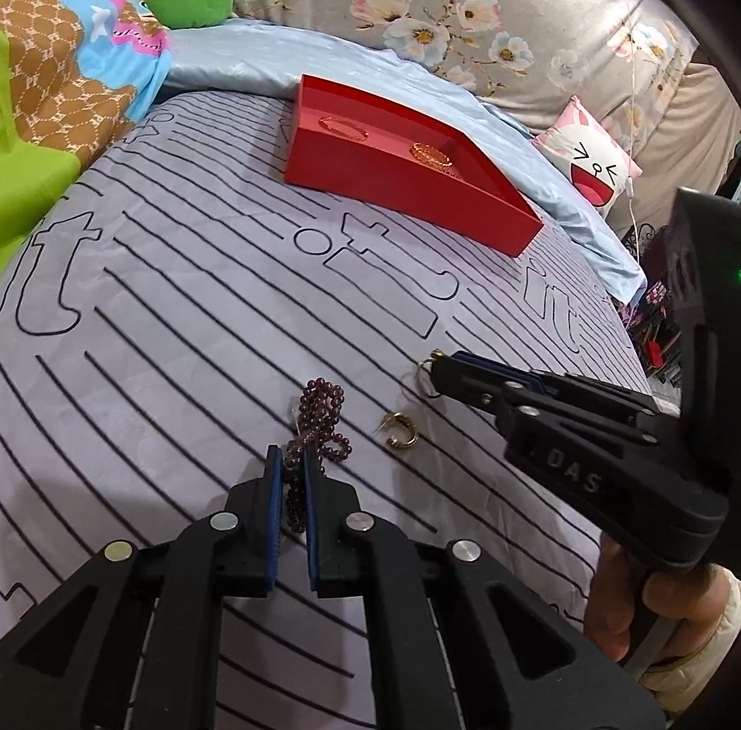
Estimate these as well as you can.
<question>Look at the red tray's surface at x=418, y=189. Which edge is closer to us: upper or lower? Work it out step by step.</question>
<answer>Normal (right, down, forward): [0.07, 0.87, -0.48]
Result: the upper edge</answer>
